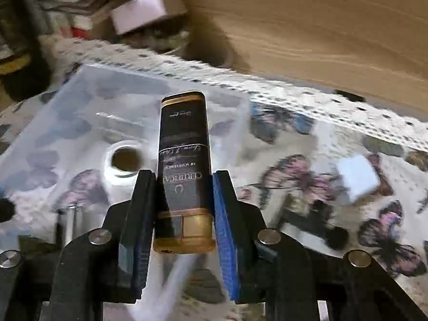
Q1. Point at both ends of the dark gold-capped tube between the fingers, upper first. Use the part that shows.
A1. <185, 91> and <184, 254>

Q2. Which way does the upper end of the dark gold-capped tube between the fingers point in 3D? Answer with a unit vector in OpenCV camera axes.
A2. [-0.05, -0.84, 0.54]

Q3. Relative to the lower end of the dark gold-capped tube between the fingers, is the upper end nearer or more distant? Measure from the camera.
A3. More distant

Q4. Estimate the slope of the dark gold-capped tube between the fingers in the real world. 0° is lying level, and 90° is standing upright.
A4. 4°

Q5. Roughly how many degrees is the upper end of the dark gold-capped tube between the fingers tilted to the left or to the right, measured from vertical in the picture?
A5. 1° to the right

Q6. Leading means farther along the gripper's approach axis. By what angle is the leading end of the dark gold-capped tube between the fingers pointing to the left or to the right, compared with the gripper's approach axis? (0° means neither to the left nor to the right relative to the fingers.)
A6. 1° to the right

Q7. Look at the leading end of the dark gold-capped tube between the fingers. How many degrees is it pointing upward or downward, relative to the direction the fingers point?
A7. 32° upward

